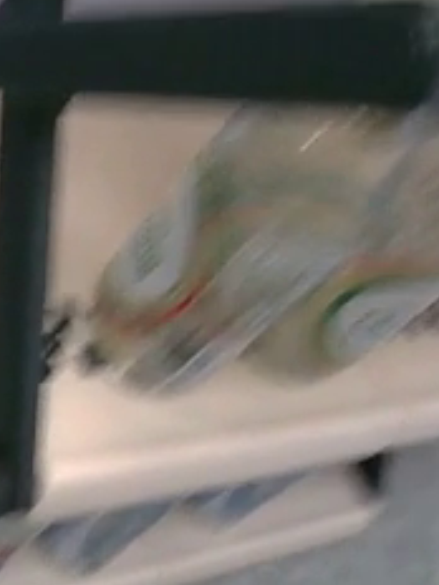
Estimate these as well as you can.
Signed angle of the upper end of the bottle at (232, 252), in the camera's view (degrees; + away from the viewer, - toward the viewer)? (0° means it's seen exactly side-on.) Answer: -26
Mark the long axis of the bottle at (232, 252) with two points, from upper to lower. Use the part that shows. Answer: (376, 99) and (107, 385)
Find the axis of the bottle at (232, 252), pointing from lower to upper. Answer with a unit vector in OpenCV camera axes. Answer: (0.61, -0.64, -0.46)
